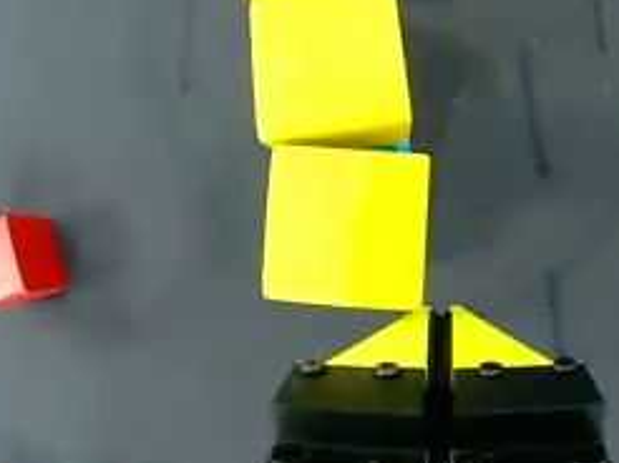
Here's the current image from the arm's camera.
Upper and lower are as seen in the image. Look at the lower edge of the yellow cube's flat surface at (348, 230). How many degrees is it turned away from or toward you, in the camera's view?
away by 1°
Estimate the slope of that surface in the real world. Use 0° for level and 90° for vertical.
1°
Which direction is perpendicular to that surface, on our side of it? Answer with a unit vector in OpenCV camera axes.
(-0.17, 0.02, -0.98)
